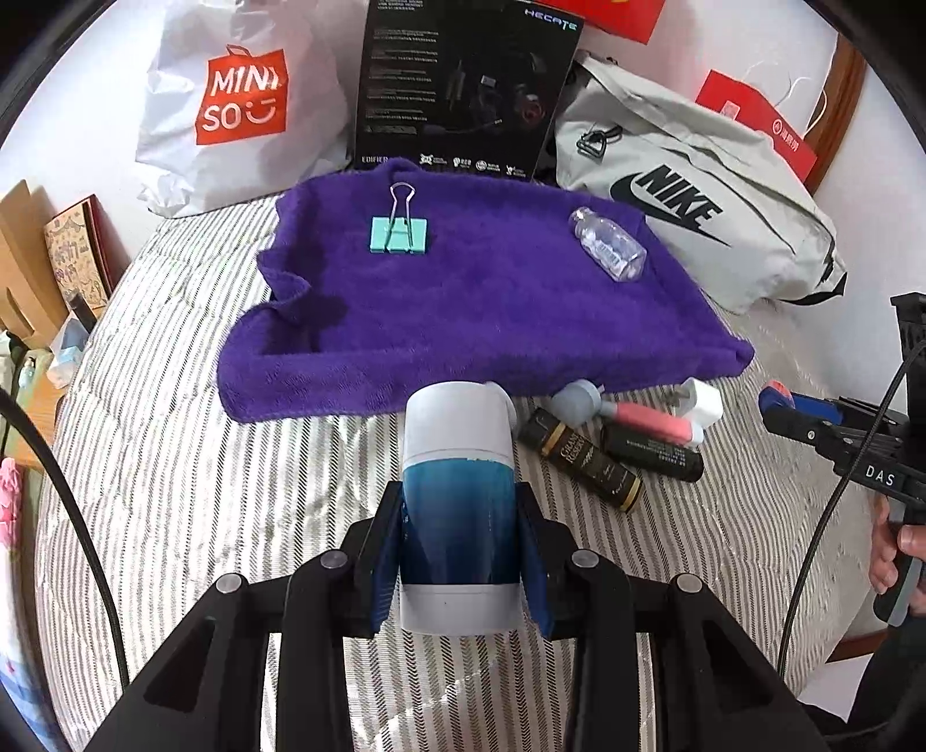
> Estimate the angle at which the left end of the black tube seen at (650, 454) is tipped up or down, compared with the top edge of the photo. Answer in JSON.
{"direction": "up", "degrees": 19}
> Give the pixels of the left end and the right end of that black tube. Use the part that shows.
(597, 435) and (703, 472)
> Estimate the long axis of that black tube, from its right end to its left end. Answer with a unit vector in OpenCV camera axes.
(-0.95, -0.31, 0.03)
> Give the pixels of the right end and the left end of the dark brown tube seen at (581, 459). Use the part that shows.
(636, 499) and (525, 419)
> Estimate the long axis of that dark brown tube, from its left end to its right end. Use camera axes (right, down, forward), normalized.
(0.80, 0.55, -0.23)
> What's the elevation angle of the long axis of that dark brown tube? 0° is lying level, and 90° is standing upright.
1°
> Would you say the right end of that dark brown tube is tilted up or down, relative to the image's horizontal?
down
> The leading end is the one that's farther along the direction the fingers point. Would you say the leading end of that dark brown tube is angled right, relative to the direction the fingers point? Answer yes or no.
no
